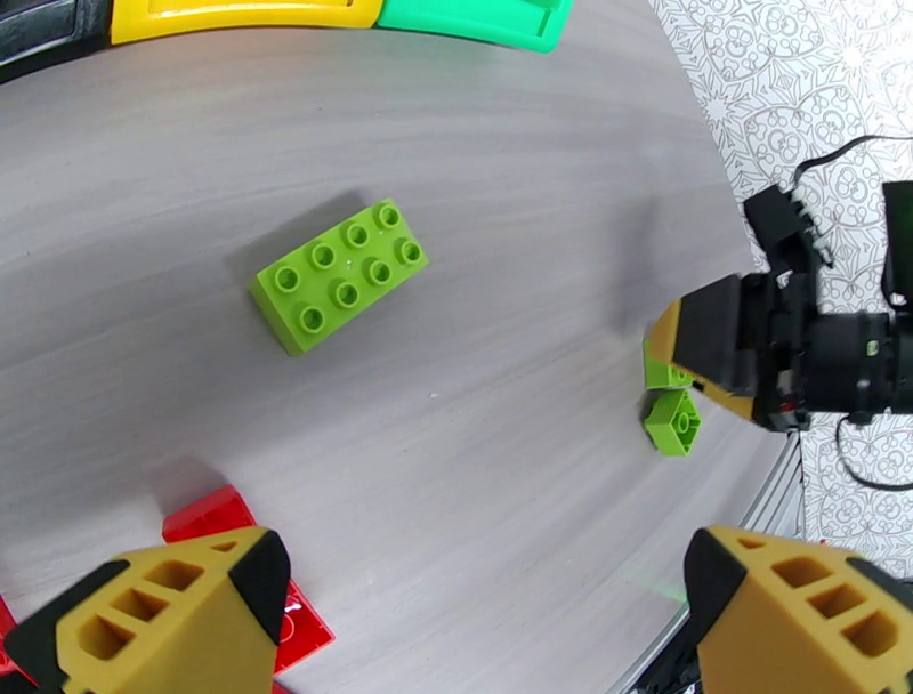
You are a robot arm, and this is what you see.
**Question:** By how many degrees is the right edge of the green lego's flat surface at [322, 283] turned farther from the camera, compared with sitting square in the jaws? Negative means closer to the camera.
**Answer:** 37

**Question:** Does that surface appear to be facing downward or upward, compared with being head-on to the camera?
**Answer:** upward

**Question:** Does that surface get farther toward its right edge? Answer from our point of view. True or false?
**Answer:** true

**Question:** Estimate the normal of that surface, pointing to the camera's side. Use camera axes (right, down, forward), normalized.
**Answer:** [0.58, -0.12, -0.80]

